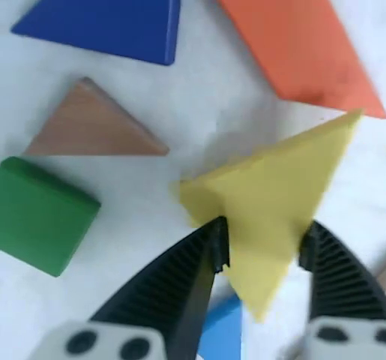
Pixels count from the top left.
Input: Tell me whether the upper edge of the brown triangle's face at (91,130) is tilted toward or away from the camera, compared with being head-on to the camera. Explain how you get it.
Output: Normal (right, down, forward): (-0.17, 0.51, -0.84)
Result: Toward the camera.
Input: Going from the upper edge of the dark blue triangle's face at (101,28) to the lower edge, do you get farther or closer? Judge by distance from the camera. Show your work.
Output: Normal (right, down, forward): (-0.23, 0.49, -0.84)
Result: Farther.
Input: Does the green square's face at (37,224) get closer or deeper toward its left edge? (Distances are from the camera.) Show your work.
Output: Normal (right, down, forward): (-0.16, 0.49, -0.86)
Result: Deeper.
